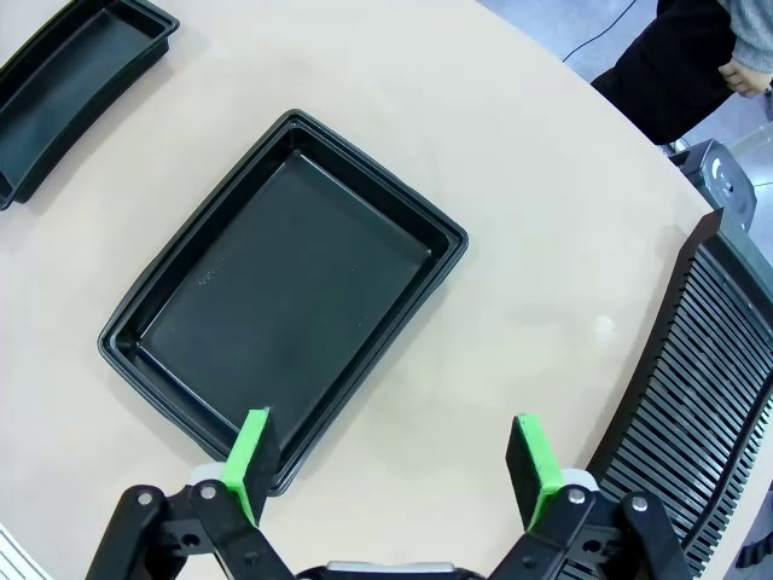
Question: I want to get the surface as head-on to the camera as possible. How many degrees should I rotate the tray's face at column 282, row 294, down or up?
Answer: Turn it 9° down

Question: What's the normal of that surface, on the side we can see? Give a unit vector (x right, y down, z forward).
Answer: x=0.15, y=-0.17, z=-0.97

